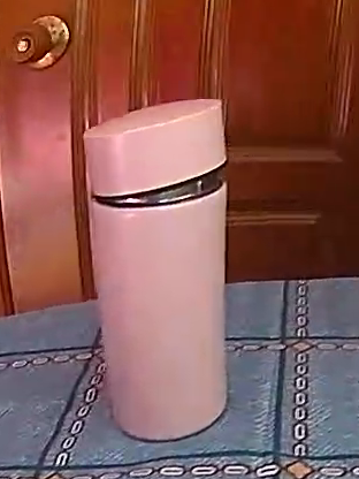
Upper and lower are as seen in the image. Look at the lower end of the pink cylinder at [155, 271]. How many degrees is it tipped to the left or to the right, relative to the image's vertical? To the right by 1°
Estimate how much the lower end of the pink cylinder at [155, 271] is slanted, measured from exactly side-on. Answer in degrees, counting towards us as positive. -24
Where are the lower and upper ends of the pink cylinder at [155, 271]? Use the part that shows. [166, 440] and [158, 103]
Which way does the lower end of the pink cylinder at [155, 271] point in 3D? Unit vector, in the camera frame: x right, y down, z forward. [0.03, 0.94, 0.34]
